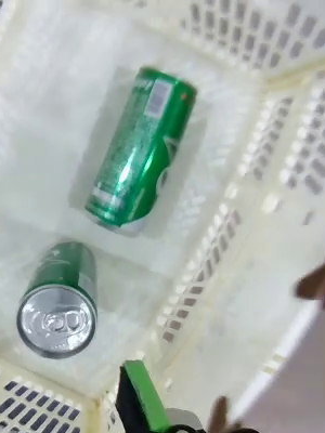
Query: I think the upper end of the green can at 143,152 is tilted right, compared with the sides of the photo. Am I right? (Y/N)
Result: Y
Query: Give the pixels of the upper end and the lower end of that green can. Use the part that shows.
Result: 172,75 and 111,227
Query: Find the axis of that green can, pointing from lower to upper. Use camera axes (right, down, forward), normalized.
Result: [0.42, -0.90, -0.11]
